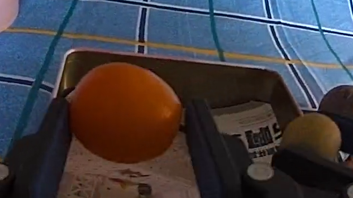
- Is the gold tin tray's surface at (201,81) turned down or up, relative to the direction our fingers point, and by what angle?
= 9° down
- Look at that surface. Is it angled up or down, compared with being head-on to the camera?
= down
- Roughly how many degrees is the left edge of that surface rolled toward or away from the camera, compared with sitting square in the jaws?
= 5° away
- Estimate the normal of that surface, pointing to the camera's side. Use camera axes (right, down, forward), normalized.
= x=0.04, y=0.61, z=-0.79
